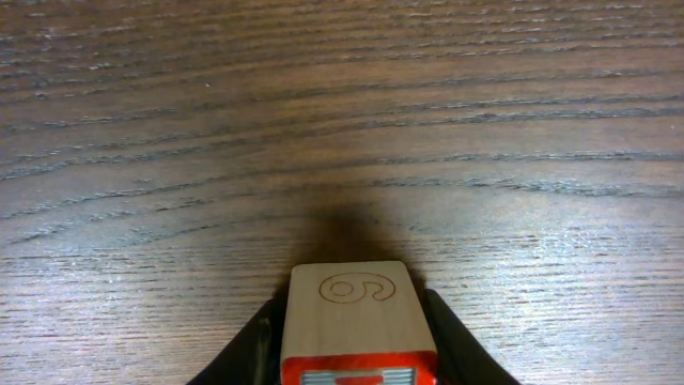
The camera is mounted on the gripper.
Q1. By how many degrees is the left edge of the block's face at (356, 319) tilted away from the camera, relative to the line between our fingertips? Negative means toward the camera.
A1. 1

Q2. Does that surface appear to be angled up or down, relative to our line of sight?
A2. Up.

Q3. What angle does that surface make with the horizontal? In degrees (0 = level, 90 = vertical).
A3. 82°.

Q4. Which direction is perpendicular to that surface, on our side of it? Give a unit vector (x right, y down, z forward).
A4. x=-0.01, y=-0.87, z=-0.50

